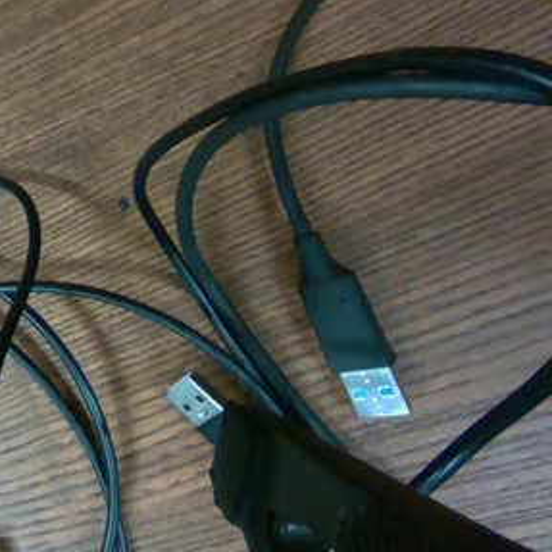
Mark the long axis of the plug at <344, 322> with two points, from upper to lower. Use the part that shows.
<305, 234> and <387, 418>
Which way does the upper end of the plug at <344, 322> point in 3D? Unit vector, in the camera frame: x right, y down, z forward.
x=-0.34, y=-0.94, z=-0.05
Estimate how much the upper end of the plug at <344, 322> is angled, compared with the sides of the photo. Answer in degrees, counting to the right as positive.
-24
